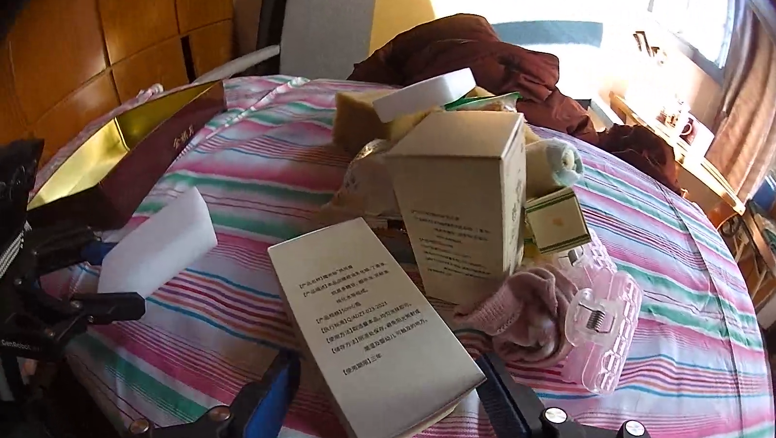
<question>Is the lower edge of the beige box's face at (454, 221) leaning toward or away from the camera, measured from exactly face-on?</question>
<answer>Away.</answer>
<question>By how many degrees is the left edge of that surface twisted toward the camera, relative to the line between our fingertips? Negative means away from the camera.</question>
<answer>-30</answer>
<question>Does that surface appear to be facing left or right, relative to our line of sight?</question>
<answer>Left.</answer>
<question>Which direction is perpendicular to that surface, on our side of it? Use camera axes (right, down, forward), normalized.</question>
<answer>(-0.50, 0.61, -0.61)</answer>
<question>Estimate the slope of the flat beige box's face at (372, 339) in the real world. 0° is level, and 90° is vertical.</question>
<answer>3 degrees.</answer>
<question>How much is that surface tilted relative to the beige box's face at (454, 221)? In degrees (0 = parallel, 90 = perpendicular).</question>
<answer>85 degrees.</answer>
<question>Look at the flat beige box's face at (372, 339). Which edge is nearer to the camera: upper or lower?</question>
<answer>Lower.</answer>
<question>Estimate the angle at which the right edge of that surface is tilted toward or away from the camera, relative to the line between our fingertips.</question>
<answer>1 degree away.</answer>
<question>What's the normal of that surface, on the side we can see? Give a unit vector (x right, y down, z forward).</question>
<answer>(0.03, -0.76, -0.65)</answer>
